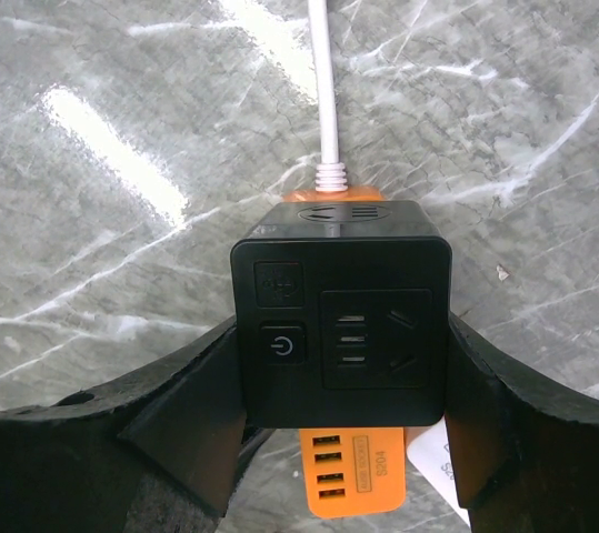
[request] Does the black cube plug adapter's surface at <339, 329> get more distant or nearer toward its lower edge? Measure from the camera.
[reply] More distant.
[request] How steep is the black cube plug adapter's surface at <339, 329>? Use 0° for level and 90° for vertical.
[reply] 6°.
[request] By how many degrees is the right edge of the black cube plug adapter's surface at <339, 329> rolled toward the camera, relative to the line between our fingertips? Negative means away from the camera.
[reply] 0
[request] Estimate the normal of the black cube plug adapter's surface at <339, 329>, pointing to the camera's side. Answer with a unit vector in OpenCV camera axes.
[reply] x=-0.14, y=0.24, z=-0.96
